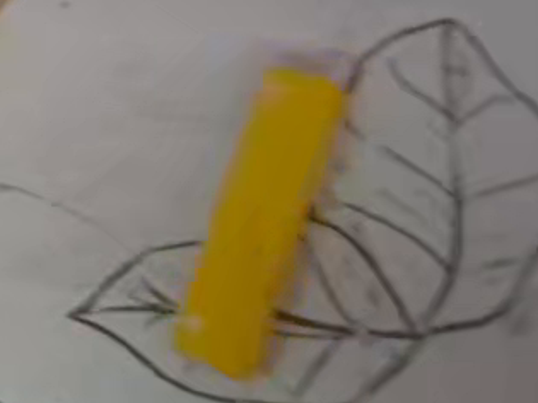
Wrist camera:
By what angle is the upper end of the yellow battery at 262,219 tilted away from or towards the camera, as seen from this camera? Away from the camera by 11 degrees
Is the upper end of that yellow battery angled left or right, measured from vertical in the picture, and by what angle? Right by 18 degrees
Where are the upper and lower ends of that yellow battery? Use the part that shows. 309,71 and 215,368
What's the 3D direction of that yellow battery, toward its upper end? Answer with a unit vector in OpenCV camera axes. (0.31, -0.93, 0.19)
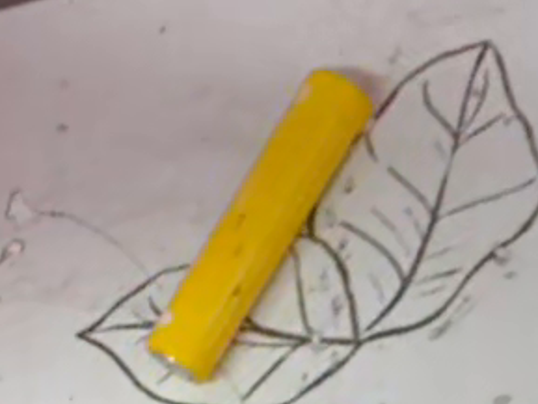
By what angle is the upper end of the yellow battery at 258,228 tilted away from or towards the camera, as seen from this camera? Away from the camera by 19 degrees
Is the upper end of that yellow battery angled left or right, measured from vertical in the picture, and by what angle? Right by 31 degrees
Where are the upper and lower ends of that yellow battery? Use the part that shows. 349,78 and 174,365
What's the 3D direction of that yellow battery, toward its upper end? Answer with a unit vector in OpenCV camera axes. (0.50, -0.80, 0.33)
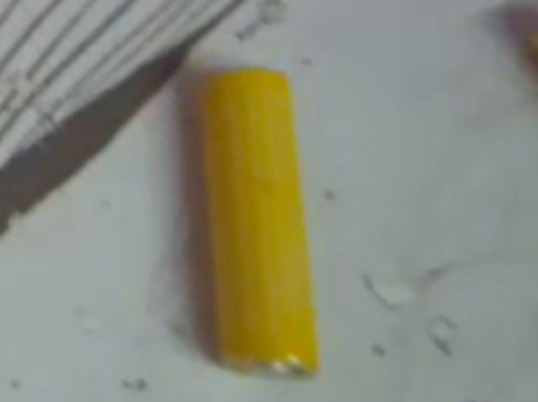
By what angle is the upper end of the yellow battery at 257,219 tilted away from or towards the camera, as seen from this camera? Away from the camera by 18 degrees
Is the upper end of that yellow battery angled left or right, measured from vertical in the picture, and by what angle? Left by 5 degrees
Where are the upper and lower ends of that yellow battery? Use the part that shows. 244,69 and 270,375
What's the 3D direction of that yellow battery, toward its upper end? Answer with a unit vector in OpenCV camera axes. (-0.03, -0.95, 0.32)
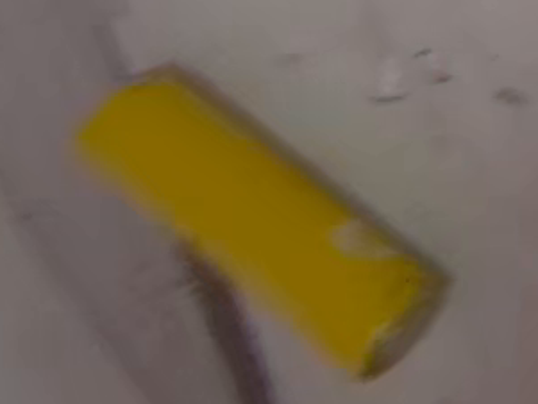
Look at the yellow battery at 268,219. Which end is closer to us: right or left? The right end
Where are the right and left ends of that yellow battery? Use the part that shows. 411,343 and 119,89
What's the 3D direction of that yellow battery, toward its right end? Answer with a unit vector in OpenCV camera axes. (0.65, 0.63, -0.43)
